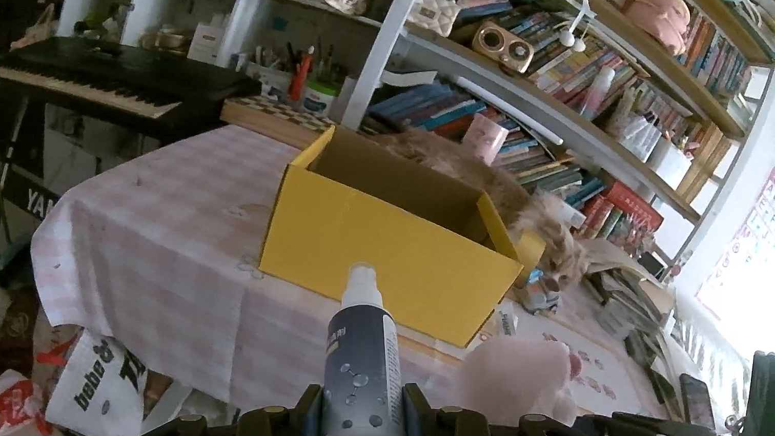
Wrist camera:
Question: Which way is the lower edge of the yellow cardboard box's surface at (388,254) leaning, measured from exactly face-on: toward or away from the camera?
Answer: Away

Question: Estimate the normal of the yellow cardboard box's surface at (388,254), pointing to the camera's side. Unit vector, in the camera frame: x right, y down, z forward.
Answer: (-0.05, 0.40, -0.92)

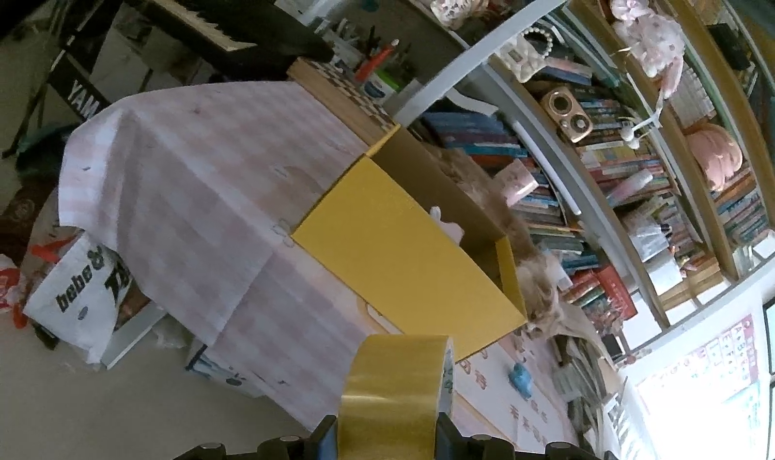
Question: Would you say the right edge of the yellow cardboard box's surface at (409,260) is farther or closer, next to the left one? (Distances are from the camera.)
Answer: Closer

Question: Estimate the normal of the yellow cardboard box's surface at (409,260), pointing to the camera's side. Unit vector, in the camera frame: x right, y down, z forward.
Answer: (-0.17, 0.41, -0.89)

